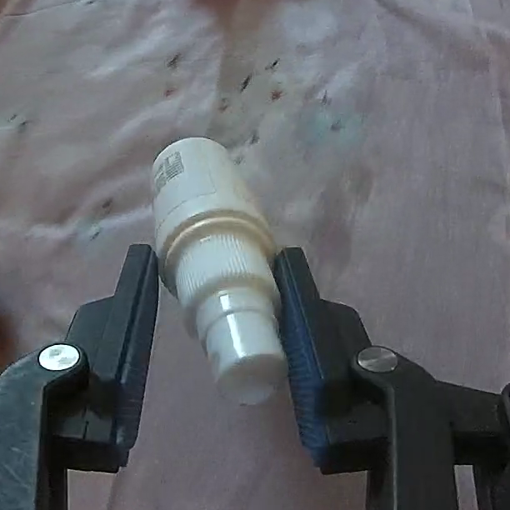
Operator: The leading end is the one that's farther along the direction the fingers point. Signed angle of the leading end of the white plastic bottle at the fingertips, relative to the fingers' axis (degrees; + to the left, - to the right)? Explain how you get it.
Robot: Ends: upper (x=192, y=136); lower (x=254, y=403)
Axis, lower to upper (right, down, forward): (-0.22, -0.74, 0.63)
Fingers: (-0.08, -0.48, 0.87)
Result: 10
